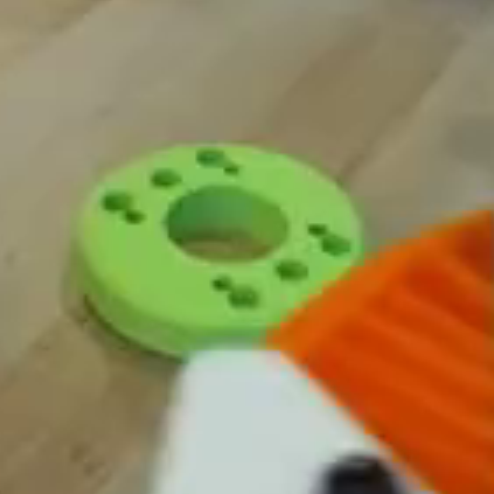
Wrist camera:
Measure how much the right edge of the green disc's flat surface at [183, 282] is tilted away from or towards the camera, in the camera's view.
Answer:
away from the camera by 3°
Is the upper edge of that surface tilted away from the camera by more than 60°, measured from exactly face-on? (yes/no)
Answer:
no
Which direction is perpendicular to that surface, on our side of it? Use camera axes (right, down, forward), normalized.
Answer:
x=0.06, y=-0.75, z=-0.66
